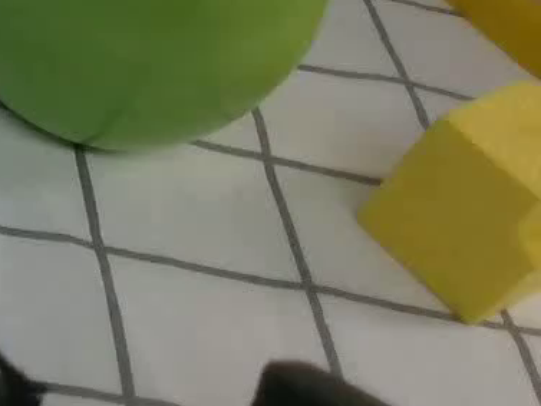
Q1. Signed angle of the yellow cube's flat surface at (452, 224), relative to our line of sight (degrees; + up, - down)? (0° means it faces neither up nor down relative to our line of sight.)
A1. -20

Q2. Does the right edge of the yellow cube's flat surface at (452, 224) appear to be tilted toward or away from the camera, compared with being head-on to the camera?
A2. Toward the camera.

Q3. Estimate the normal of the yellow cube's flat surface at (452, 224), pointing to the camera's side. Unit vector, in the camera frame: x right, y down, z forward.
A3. x=-0.57, y=0.30, z=-0.76

